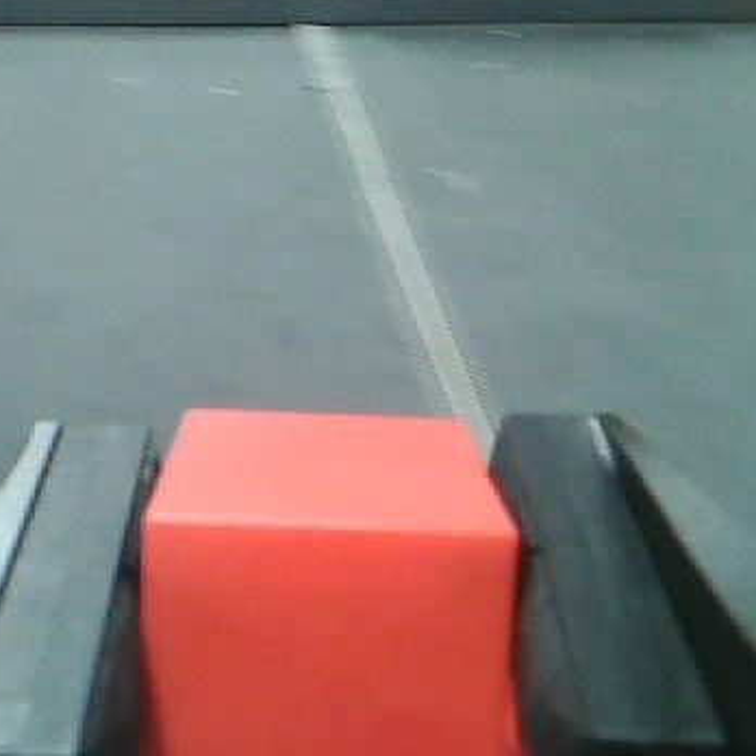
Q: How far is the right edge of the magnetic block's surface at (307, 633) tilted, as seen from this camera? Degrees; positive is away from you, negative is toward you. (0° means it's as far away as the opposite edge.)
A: 3
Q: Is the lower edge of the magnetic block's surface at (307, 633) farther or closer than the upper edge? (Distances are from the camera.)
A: farther
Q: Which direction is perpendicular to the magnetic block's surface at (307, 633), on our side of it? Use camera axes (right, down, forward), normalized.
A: x=0.11, y=0.28, z=-0.95
